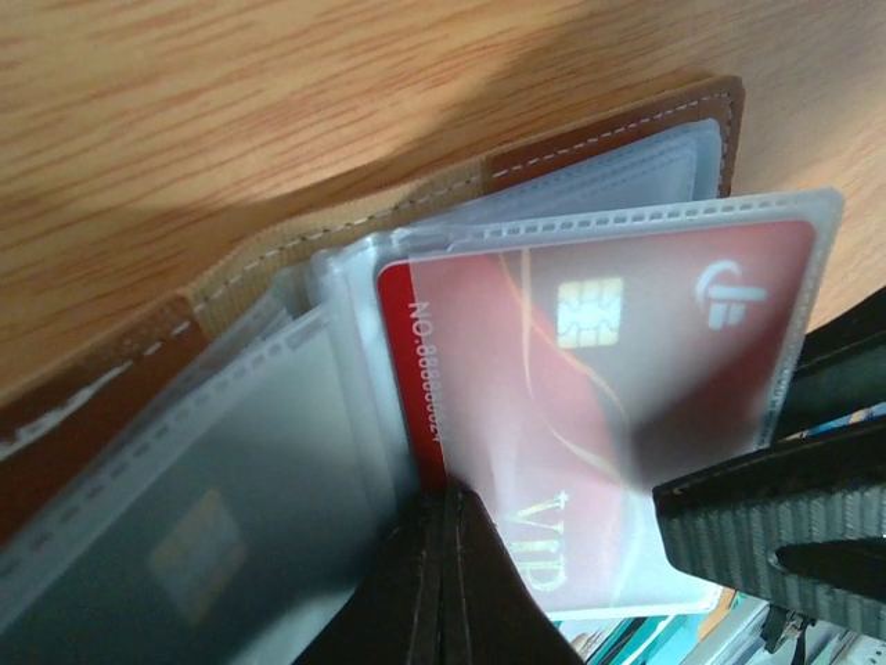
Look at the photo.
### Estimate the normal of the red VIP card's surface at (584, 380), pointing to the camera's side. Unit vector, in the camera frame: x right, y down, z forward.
x=0.03, y=0.57, z=-0.82

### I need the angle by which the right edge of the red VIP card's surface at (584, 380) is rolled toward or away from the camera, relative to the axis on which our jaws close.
Away by 2 deg

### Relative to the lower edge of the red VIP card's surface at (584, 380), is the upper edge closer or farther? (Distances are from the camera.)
Closer

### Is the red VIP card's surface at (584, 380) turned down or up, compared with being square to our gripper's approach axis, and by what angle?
Down by 8 deg

